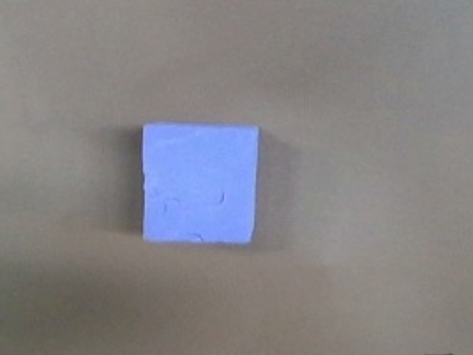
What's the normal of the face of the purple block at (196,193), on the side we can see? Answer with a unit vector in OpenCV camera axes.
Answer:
x=0.00, y=0.32, z=-0.95
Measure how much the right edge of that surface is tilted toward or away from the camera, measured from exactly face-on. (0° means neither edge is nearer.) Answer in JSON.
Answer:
{"direction": "toward", "degrees": 4}
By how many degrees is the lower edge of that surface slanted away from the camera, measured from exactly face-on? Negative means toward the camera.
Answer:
20
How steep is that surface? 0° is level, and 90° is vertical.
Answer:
8 deg.
